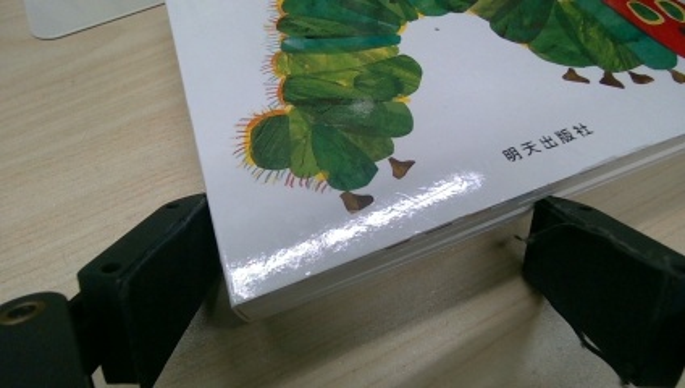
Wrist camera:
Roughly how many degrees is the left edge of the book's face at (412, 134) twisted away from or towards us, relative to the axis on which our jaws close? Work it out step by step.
Normal (right, down, forward): x=-0.02, y=-0.43, z=-0.90
Line between the fingertips: x=1.00, y=0.00, z=0.00
Result: Away from us by 1°
